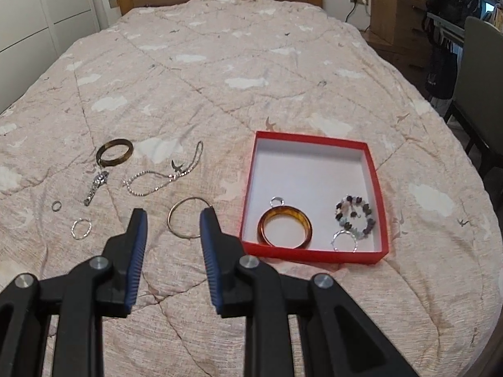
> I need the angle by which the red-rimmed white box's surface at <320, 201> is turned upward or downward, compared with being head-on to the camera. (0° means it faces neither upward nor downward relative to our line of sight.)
37° upward
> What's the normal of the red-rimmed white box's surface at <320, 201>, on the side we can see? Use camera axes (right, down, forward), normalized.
[0.06, -0.62, -0.79]
